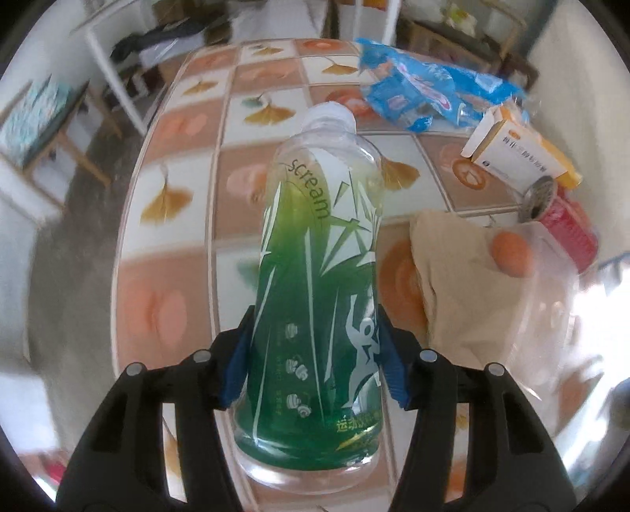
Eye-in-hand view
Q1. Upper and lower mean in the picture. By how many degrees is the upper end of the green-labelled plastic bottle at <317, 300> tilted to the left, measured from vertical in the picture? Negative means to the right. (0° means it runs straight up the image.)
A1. -4

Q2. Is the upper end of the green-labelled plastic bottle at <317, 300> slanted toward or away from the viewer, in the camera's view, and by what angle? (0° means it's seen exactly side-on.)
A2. 19° away from the viewer

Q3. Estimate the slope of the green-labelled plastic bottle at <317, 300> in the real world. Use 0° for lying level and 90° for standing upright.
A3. 1°

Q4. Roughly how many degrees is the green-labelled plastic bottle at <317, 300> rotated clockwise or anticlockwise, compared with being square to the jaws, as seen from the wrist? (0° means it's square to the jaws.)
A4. 4° clockwise

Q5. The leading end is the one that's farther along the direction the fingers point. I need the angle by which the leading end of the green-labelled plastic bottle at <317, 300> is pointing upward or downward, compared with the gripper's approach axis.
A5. 54° upward

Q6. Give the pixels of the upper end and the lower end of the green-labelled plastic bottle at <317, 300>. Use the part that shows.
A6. <328, 102> and <304, 493>

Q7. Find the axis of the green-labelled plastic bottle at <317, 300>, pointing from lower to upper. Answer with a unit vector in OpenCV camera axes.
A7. (0.06, -0.94, 0.33)

